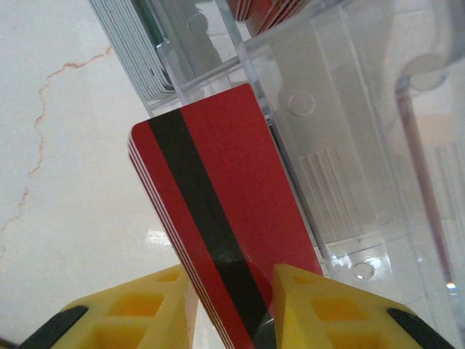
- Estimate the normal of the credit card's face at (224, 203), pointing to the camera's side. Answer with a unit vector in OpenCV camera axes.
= x=0.40, y=0.04, z=-0.91
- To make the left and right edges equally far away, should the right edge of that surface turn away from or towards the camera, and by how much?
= Turn it towards the camera by 22 deg.
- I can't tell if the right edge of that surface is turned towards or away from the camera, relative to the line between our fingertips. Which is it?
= Away.
